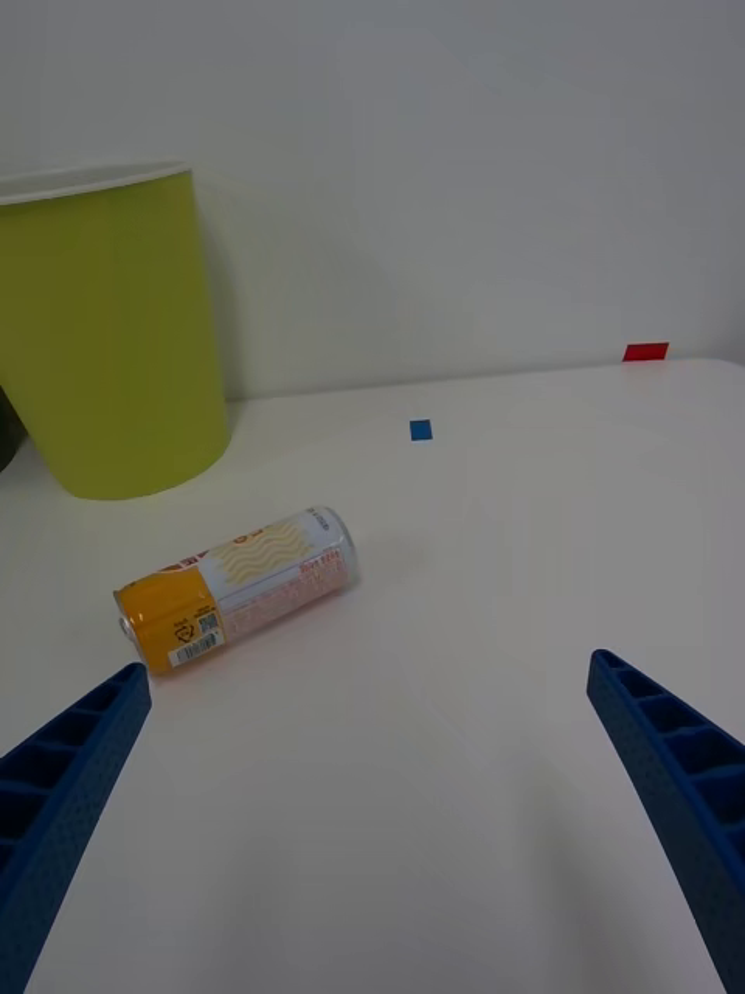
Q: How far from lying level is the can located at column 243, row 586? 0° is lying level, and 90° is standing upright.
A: 1 degree.
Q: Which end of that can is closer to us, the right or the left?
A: The left end.
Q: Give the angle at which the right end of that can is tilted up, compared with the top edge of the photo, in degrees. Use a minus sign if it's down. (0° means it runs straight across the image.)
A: 26
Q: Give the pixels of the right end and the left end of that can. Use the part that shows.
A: column 349, row 535 and column 128, row 641
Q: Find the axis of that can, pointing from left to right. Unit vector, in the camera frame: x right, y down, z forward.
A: [0.83, -0.38, 0.42]
